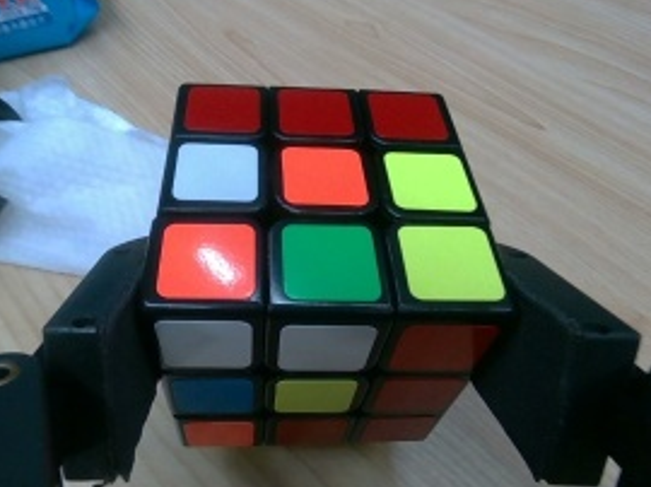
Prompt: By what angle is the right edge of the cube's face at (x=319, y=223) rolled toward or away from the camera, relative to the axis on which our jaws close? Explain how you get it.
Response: Normal (right, down, forward): (0.14, -0.62, -0.78)
Line between the fingertips: (0.99, 0.01, 0.13)
Result: 2 degrees away from the camera

